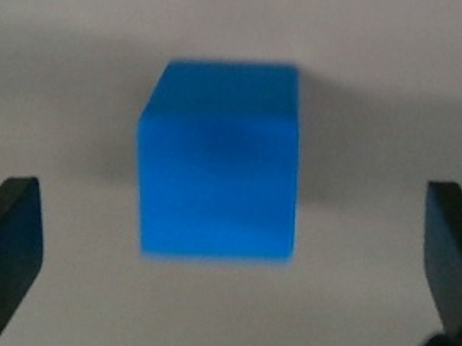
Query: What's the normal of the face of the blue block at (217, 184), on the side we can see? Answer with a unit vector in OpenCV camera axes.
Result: (-0.07, 0.47, -0.88)
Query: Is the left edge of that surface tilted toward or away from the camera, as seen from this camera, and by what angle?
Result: away by 6 degrees
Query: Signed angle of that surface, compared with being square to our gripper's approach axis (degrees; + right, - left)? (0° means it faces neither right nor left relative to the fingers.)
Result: 0
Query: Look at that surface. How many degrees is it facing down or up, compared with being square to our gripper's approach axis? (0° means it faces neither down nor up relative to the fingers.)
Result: down by 3 degrees
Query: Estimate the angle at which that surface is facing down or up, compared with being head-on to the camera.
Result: down by 29 degrees
